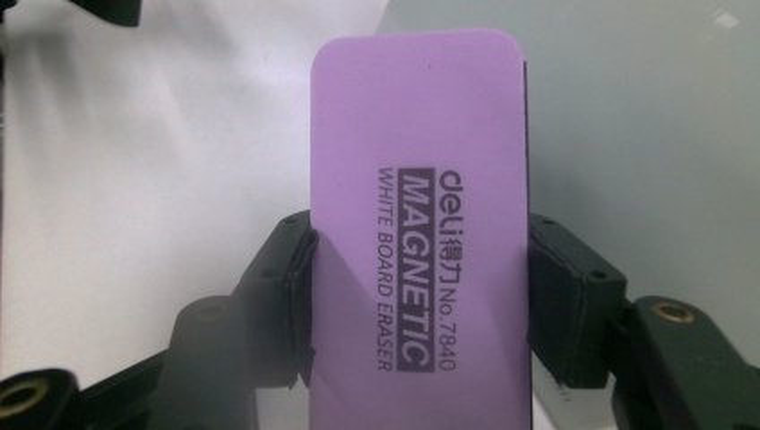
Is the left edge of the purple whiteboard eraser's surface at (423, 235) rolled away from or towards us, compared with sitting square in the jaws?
away from us
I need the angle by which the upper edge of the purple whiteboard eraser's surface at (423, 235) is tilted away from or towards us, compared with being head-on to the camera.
away from us by 4 degrees
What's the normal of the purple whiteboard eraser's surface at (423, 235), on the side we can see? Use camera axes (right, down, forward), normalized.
[-0.14, -0.12, -0.98]
